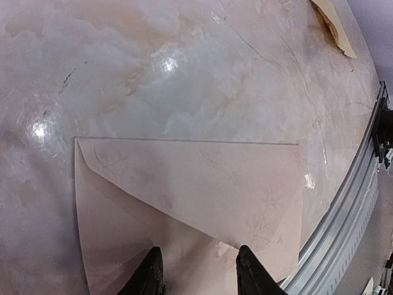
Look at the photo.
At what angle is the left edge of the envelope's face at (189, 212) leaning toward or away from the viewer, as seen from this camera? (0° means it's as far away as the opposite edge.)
28° toward
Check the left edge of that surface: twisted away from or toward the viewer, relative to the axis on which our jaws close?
toward
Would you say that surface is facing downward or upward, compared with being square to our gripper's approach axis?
up
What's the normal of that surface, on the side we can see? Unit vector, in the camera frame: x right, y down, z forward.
(0.49, -0.06, -0.87)
